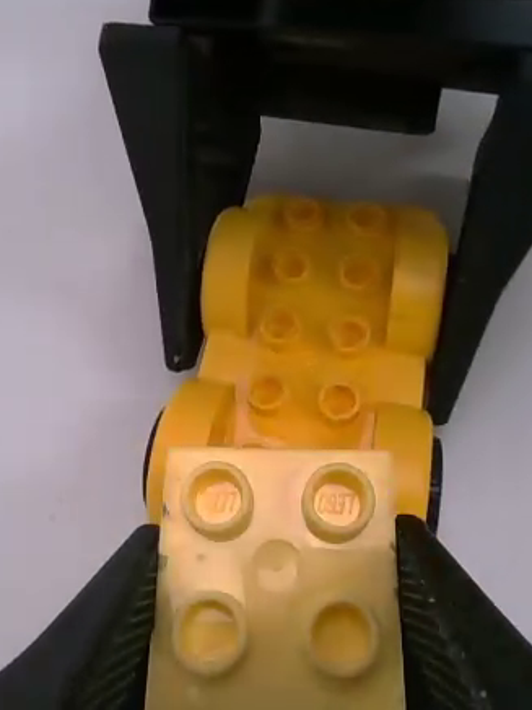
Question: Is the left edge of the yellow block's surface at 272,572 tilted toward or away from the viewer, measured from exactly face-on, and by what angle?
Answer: away from the viewer by 3 deg

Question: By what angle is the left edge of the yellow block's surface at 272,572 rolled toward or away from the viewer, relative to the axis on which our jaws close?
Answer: away from the viewer by 2 deg

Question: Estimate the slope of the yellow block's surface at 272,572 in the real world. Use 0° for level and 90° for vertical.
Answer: 6 deg

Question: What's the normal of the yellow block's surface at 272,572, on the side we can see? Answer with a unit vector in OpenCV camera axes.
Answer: [-0.06, -0.38, -0.92]

